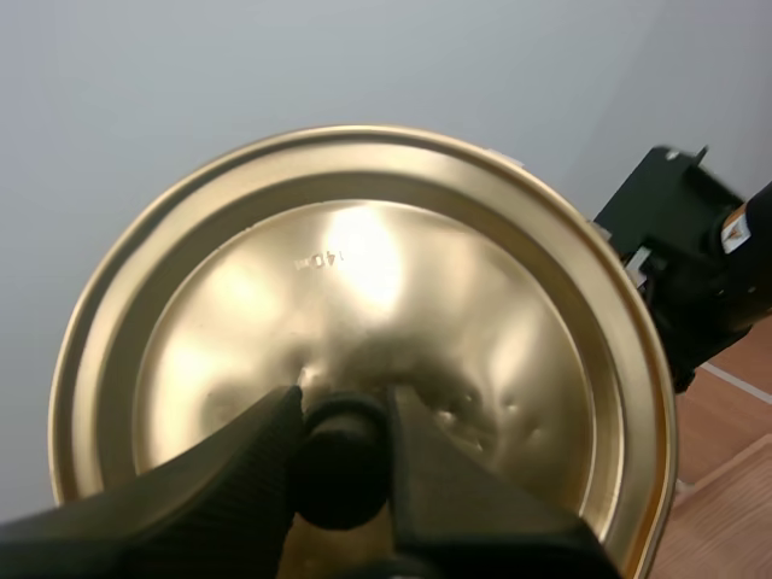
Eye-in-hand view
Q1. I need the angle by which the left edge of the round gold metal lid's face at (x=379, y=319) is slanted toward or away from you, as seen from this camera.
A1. 4° away.

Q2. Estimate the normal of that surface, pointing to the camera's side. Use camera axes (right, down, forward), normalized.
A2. x=-0.05, y=-0.01, z=-1.00

